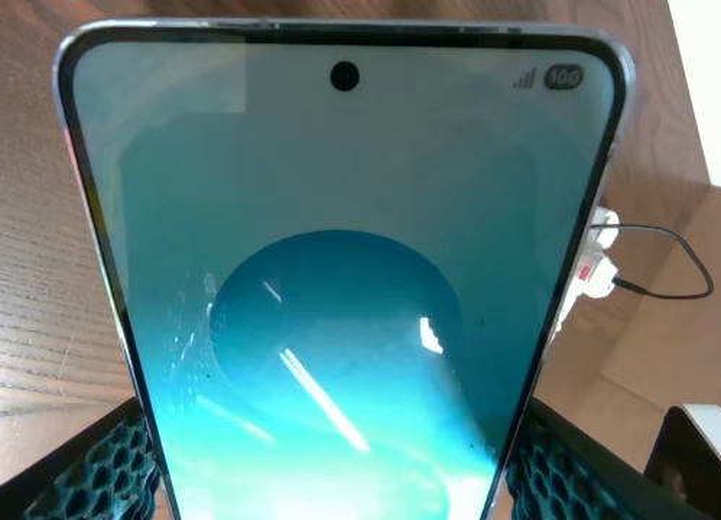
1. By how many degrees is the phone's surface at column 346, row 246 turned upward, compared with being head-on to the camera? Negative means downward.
-28
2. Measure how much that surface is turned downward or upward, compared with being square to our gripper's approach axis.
4° downward
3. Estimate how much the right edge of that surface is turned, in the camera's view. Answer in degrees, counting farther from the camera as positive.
1
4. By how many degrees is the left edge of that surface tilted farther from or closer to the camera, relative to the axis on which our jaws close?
1° farther from the camera
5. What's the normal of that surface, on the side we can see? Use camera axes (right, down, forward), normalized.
x=0.04, y=0.49, z=-0.87
